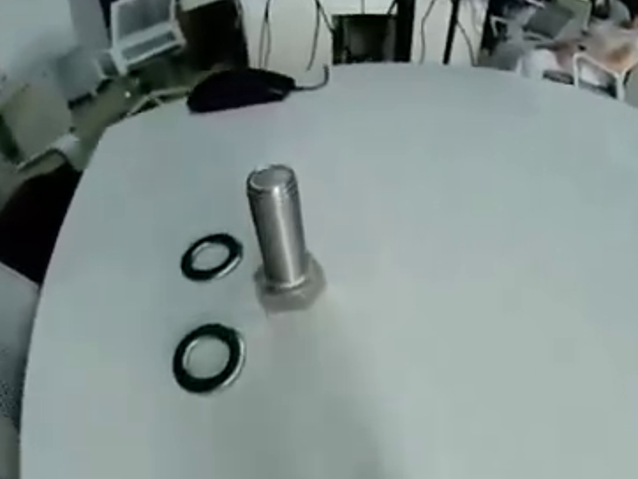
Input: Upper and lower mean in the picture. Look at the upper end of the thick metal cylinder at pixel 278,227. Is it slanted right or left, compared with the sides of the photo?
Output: left
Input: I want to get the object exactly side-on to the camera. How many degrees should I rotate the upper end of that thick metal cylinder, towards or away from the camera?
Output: turn it away from the camera by 41 degrees
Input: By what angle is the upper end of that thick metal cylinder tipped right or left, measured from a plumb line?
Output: right by 1 degree
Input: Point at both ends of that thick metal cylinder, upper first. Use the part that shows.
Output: 269,166 and 288,288
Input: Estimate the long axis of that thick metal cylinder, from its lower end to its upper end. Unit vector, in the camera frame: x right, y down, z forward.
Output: x=-0.04, y=-0.74, z=-0.67
